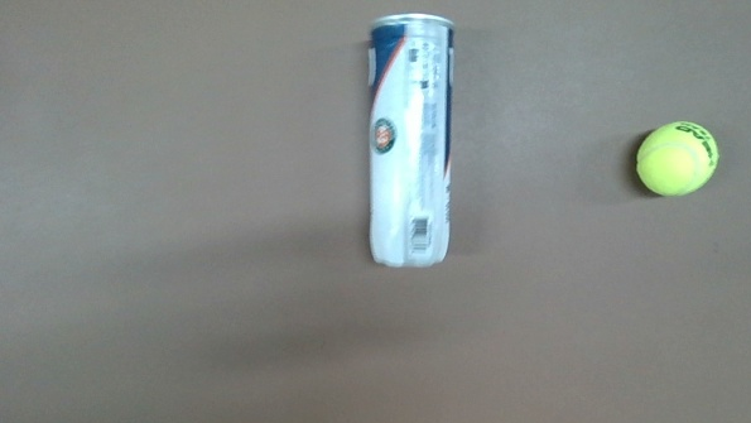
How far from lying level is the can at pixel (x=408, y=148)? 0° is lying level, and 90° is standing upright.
3°

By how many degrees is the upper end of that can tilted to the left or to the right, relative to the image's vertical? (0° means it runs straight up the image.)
0°

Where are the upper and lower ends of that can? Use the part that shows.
(x=407, y=14) and (x=408, y=266)

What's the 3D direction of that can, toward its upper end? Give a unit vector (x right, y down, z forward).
(-0.02, -0.99, -0.13)

